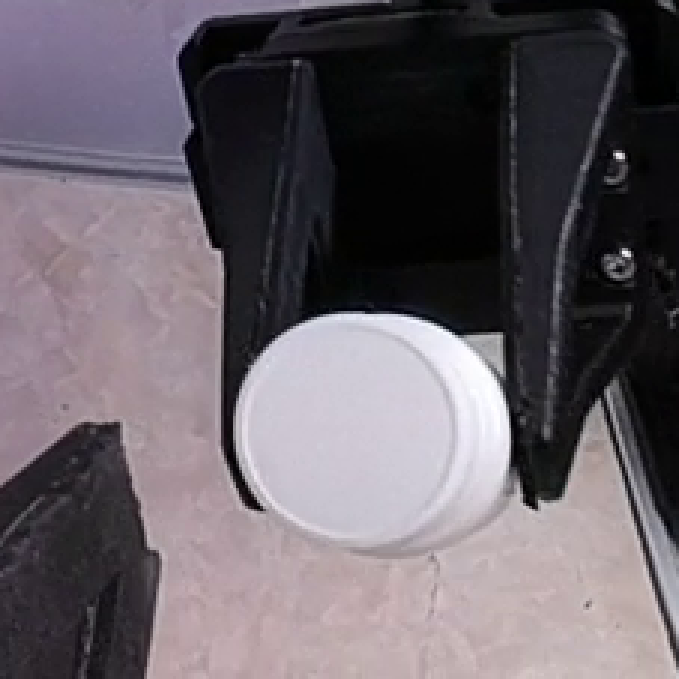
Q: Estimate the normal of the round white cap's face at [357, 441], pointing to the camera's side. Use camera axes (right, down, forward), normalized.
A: x=-0.30, y=-0.07, z=-0.95
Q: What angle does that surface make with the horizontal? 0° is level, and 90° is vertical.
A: 43 degrees
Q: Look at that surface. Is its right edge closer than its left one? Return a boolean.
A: true
